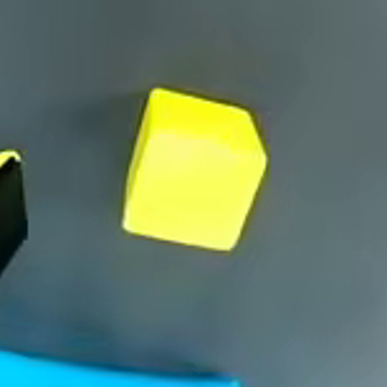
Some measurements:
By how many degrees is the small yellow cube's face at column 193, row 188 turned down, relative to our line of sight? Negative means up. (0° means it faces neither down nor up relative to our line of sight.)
28

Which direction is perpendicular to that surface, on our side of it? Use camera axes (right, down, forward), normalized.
[0.07, 0.48, -0.87]

